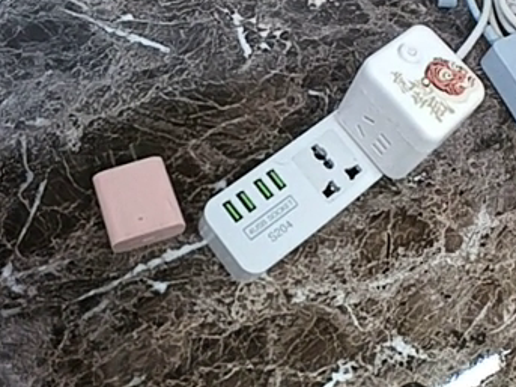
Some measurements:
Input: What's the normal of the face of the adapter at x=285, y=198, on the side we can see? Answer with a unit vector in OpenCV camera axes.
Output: x=0.19, y=-0.32, z=-0.93
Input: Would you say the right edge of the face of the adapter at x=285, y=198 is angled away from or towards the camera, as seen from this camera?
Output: away
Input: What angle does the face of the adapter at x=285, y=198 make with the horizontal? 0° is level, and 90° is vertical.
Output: 0 deg
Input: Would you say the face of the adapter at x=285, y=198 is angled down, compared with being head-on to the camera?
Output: no
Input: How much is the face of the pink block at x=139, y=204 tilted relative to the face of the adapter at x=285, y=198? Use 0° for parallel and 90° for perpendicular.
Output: 2 deg
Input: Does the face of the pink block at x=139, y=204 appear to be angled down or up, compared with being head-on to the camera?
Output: up
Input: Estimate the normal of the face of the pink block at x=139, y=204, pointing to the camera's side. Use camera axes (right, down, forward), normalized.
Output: x=0.19, y=-0.35, z=-0.92
